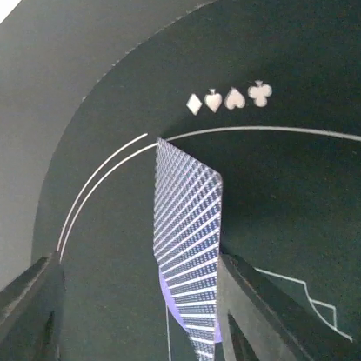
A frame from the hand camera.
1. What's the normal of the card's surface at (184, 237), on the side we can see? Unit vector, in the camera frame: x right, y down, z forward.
x=-0.87, y=0.07, z=-0.49
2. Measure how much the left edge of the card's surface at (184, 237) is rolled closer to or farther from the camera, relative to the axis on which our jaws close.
farther by 67 degrees
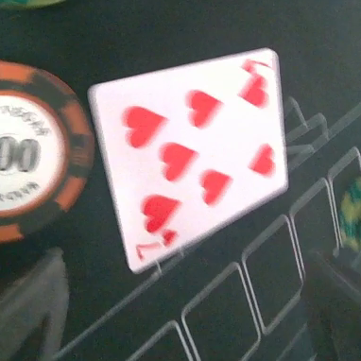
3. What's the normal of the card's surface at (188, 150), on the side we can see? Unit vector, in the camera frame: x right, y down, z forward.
x=0.63, y=0.15, z=-0.76
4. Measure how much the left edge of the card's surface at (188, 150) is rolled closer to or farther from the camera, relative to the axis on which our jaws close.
closer by 39 degrees
